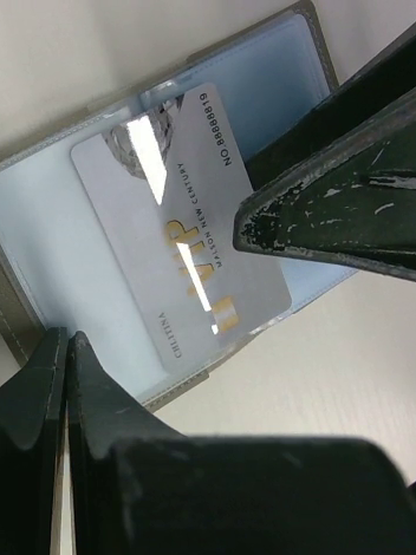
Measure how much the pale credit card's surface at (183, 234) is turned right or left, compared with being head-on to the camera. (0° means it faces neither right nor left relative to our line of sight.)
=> right by 26 deg
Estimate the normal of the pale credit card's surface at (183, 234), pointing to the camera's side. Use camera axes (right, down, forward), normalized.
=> [0.48, 0.13, -0.87]
